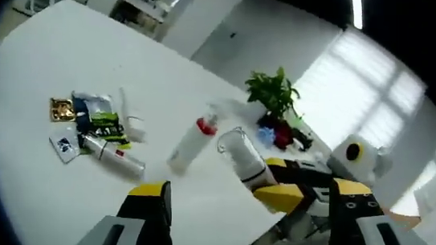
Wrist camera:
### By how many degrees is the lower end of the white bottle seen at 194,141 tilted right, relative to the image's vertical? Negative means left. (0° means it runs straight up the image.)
-39

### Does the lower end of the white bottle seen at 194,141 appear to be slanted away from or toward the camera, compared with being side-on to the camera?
Away from the camera.

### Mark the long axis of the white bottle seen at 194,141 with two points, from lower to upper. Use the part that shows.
172,168 and 216,114

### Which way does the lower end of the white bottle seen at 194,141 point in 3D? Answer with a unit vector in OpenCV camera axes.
(-0.61, 0.72, 0.32)

